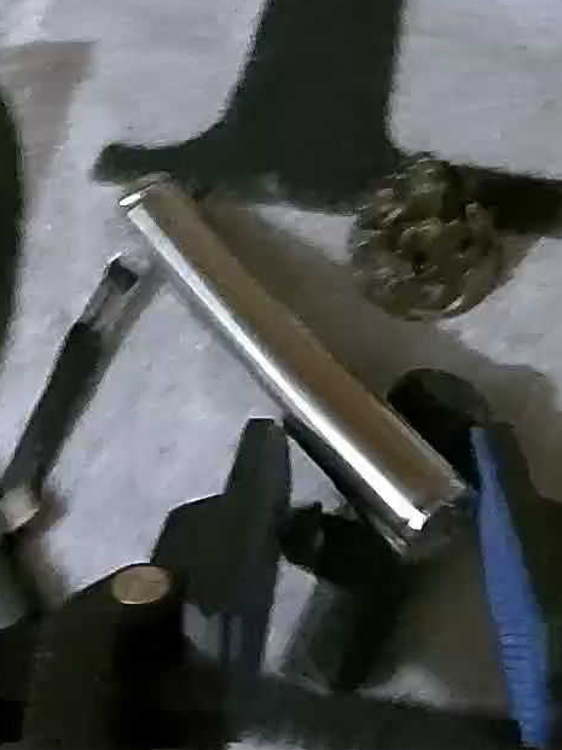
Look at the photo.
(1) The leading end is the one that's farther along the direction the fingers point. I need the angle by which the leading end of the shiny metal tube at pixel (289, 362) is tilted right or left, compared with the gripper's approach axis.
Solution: left by 41 deg
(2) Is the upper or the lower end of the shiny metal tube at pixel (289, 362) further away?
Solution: the upper end
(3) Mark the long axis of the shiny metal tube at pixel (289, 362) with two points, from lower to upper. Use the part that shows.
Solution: (450, 534) and (135, 185)
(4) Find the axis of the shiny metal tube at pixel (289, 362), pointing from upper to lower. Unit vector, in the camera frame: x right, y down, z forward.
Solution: x=0.54, y=0.62, z=-0.57
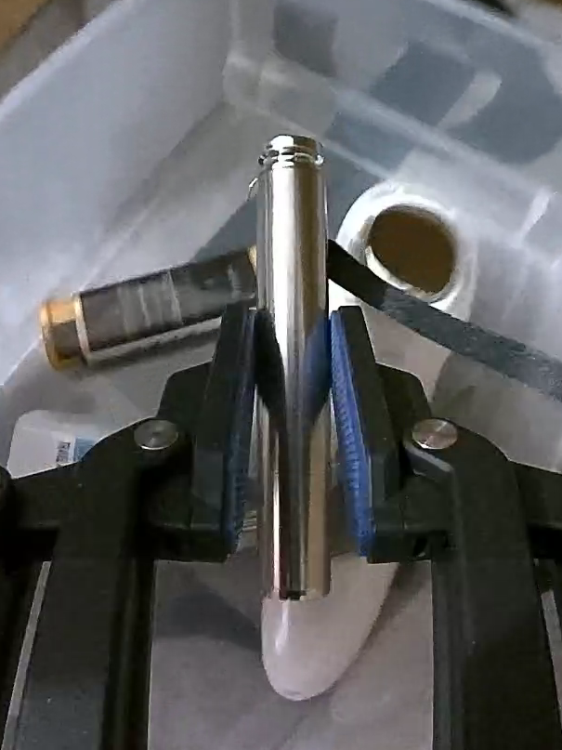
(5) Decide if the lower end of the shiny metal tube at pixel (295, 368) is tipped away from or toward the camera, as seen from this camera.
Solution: toward the camera
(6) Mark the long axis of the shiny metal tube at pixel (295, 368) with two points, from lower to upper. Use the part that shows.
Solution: (296, 599) and (293, 135)
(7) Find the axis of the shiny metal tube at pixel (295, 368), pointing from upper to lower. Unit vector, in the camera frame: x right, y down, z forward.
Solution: x=0.00, y=0.99, z=-0.11
